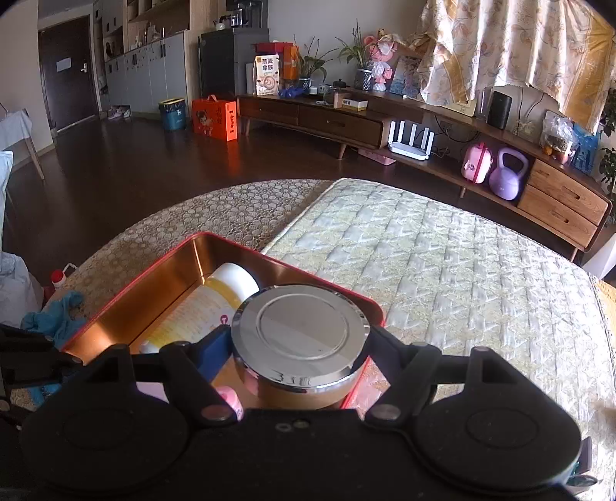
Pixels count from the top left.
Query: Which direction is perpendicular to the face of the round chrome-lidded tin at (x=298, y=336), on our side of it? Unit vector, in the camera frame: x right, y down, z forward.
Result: [0.05, -0.79, -0.62]
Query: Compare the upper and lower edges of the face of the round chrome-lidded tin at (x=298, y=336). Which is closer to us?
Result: Lower.
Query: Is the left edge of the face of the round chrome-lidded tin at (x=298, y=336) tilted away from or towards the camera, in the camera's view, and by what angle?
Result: Towards by 2 degrees.
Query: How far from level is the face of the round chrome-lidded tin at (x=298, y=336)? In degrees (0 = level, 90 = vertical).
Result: 2 degrees.
